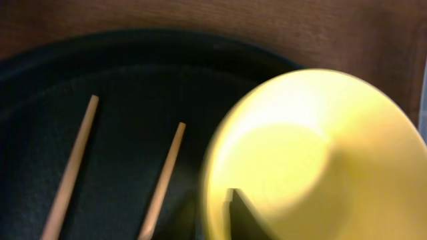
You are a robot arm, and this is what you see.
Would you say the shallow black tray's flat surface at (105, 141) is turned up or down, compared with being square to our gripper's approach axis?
Up
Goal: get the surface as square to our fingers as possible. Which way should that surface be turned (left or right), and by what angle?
Turn it 7 deg left
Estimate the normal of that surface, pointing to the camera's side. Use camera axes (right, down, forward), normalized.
(0.11, -0.07, -0.99)
